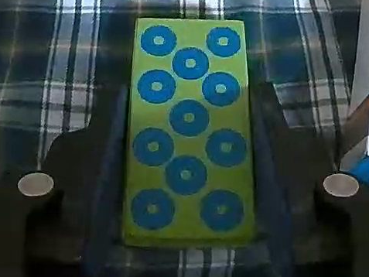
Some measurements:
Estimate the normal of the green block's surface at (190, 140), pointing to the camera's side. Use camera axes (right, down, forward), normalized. (0.03, -0.30, -0.95)
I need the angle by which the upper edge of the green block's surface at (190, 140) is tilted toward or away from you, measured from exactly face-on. Away from me by 17°
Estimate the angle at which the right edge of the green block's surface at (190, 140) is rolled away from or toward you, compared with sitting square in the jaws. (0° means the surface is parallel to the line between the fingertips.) Away from me by 1°
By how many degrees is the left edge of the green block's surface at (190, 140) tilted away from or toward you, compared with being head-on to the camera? Toward me by 2°
